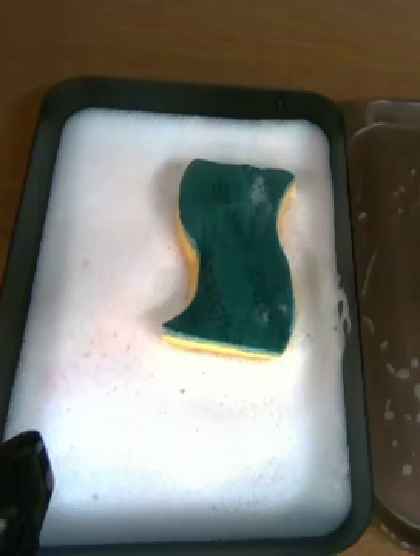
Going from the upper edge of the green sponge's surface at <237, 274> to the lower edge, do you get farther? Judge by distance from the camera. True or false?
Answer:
False.
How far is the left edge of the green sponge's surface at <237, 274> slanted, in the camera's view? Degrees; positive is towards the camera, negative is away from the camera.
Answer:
6
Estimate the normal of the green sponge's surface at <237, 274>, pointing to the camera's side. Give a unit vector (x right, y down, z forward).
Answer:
[0.05, -0.42, -0.91]
